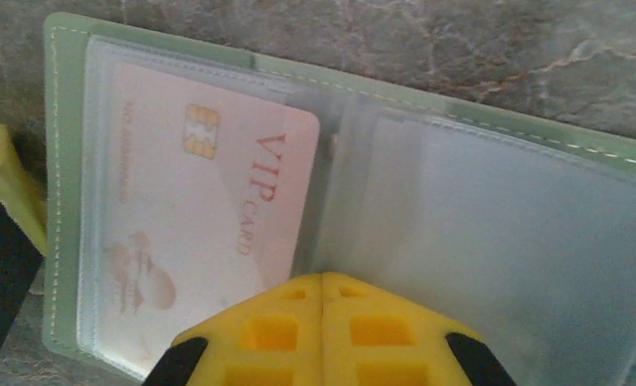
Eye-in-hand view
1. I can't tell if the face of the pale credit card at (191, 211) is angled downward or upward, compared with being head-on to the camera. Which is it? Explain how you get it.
Normal (right, down, forward): x=-0.31, y=0.27, z=-0.91
Result: Downward
